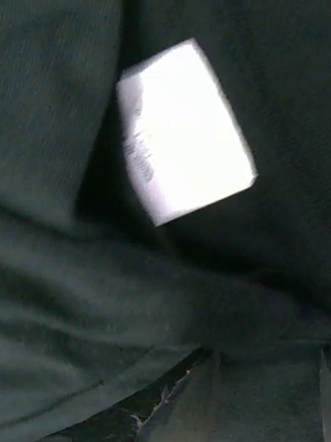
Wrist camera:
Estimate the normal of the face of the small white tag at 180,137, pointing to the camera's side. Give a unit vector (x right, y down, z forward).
(-0.23, 0.48, -0.85)
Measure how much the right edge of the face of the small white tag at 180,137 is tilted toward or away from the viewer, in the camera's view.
toward by 13 degrees
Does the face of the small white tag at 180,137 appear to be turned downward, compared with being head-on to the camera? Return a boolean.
true
